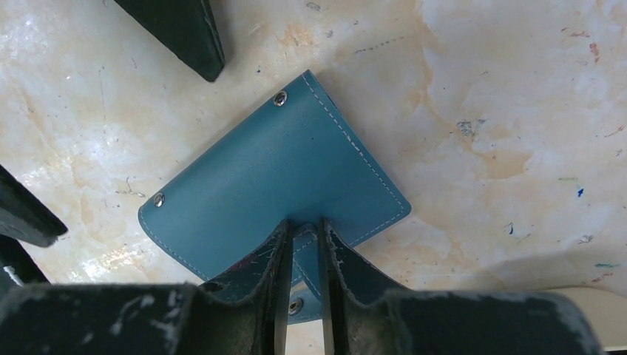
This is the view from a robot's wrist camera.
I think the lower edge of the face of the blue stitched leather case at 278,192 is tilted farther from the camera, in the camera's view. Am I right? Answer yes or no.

yes

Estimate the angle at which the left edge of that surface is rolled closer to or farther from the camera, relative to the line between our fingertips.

1 deg closer

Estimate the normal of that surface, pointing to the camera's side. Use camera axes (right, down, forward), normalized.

[0.02, 0.40, -0.92]

